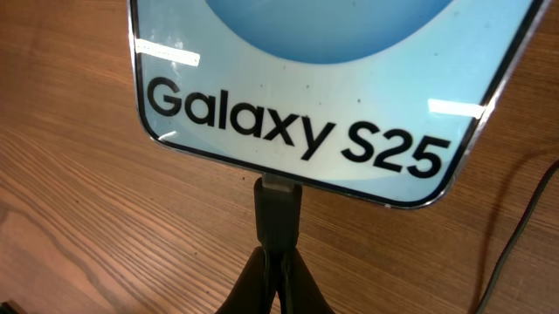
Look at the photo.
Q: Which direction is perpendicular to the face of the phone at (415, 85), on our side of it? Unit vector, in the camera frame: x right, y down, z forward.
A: [-0.10, 0.21, -0.97]
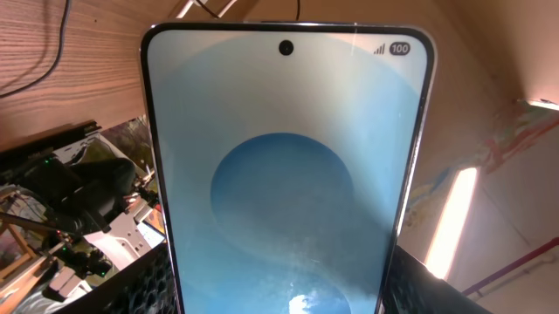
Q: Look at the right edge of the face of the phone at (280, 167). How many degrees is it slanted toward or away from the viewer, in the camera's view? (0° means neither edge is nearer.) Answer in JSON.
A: {"direction": "toward", "degrees": 1}
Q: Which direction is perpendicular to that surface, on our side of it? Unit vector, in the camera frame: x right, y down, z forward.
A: [-0.01, 0.30, -0.95]
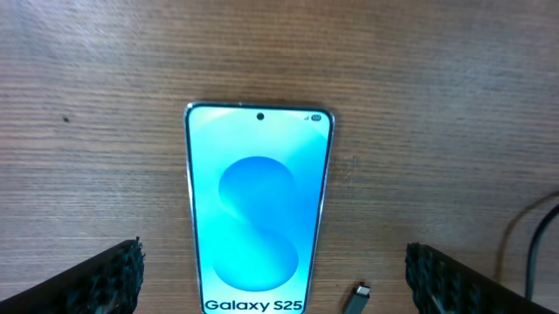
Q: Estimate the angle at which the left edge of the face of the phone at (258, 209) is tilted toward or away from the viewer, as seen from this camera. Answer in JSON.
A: {"direction": "none", "degrees": 0}
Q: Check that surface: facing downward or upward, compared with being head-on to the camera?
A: down
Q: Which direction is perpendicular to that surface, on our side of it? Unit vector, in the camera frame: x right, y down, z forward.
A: [0.07, 0.41, -0.91]
